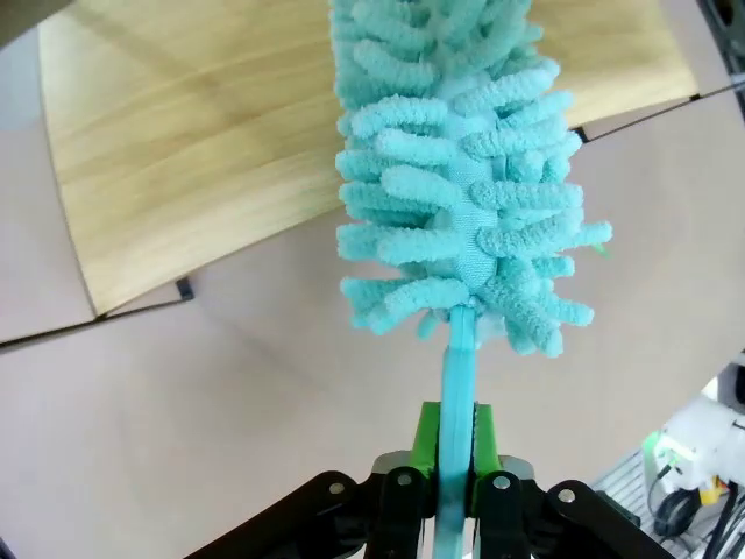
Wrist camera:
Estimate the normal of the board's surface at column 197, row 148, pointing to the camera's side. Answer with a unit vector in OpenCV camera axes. [0.28, 0.12, -0.95]
